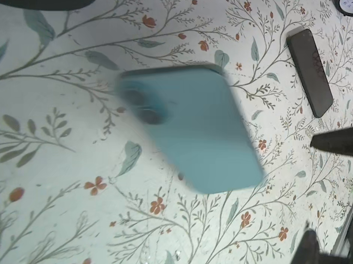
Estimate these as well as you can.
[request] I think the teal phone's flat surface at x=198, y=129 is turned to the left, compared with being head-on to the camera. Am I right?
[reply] Yes
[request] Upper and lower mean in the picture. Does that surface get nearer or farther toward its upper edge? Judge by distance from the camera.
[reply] Nearer
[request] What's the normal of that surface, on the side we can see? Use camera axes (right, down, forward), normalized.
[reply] (-0.21, 0.77, -0.60)
